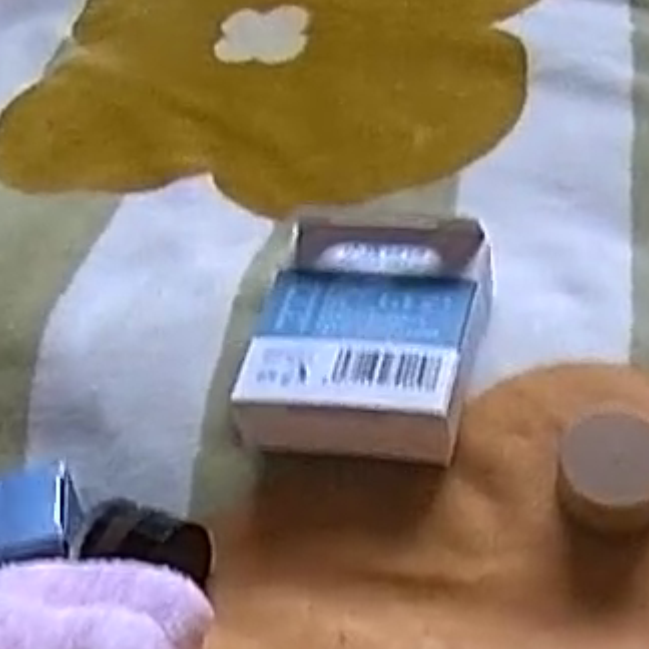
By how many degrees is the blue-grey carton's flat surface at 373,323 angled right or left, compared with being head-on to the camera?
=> 10° left
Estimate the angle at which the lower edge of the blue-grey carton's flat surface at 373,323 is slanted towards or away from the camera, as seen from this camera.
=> 45° towards
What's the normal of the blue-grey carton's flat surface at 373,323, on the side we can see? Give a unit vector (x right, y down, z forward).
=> x=-0.15, y=-0.70, z=-0.70
